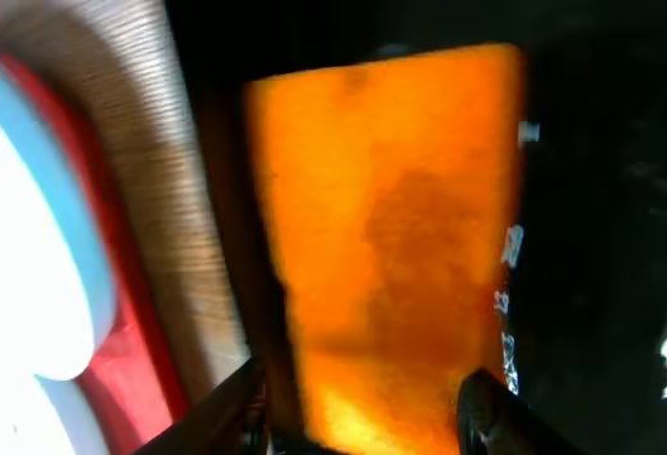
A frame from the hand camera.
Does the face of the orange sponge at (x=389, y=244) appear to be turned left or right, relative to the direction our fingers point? Left.
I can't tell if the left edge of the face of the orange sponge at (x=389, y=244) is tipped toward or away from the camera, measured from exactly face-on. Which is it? Away.
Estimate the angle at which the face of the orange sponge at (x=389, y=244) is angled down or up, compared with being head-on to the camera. 17° down.
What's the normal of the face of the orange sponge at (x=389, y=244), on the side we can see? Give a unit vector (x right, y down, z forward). [-0.35, 0.25, -0.90]
